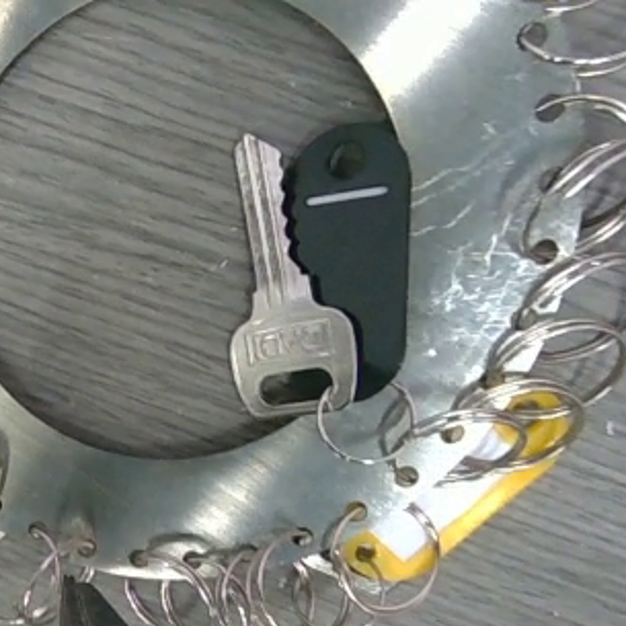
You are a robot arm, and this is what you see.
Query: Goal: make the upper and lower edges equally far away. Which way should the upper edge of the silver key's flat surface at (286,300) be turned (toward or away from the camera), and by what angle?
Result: Turn it 5° away from the camera
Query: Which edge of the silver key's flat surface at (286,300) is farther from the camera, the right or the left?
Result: Left
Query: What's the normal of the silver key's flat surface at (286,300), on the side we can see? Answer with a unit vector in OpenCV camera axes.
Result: x=-0.11, y=0.10, z=-0.99
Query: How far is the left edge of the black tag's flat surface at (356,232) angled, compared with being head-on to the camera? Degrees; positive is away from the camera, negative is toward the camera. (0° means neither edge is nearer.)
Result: -7
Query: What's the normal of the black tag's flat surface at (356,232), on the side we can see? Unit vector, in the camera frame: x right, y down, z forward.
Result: x=0.09, y=0.00, z=-1.00
